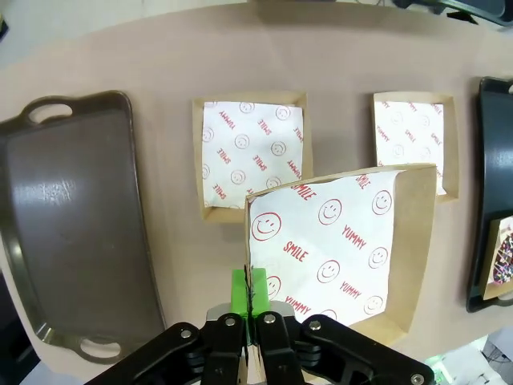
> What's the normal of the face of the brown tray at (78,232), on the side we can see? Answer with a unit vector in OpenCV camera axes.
[0.00, 0.17, -0.99]
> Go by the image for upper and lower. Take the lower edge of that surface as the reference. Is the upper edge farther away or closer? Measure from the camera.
closer
